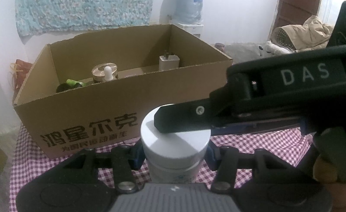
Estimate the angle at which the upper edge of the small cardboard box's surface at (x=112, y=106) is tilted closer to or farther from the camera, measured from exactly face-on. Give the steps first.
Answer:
Normal (right, down, forward): x=0.44, y=0.62, z=-0.65
Result: Closer by 39°.
